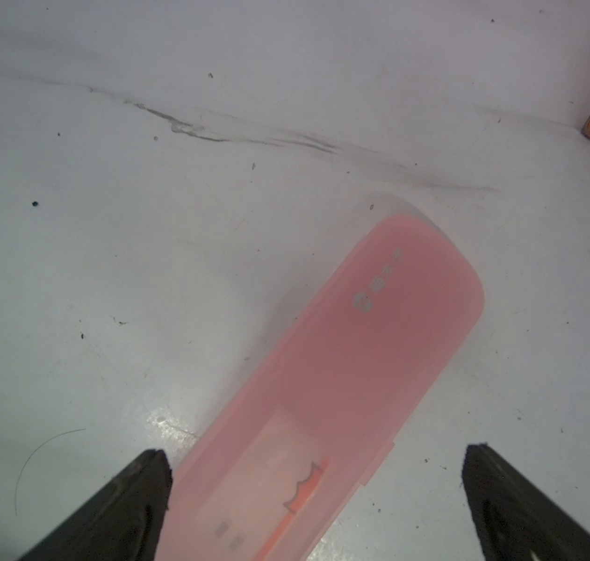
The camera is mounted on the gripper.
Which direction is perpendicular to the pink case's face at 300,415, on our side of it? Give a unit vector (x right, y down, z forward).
x=0.10, y=-0.02, z=-0.99
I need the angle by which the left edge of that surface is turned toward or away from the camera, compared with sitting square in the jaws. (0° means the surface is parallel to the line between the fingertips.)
toward the camera by 8 degrees
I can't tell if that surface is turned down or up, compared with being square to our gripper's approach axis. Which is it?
up
